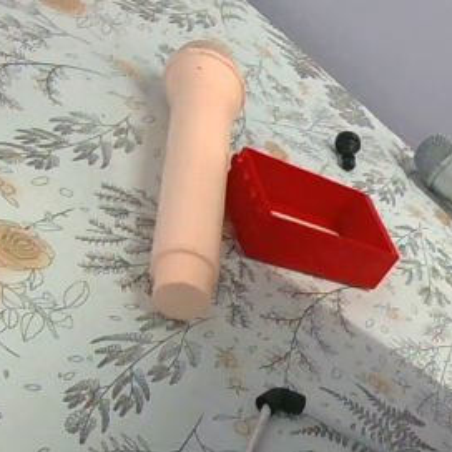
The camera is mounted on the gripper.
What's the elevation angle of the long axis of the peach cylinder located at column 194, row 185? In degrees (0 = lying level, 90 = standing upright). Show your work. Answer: Ends: upper column 207, row 39; lower column 182, row 320
Axis, lower to upper (right, down, forward): (0.05, -0.61, 0.79)
Up: (0.46, -0.72, -0.51)
Result: 4 deg
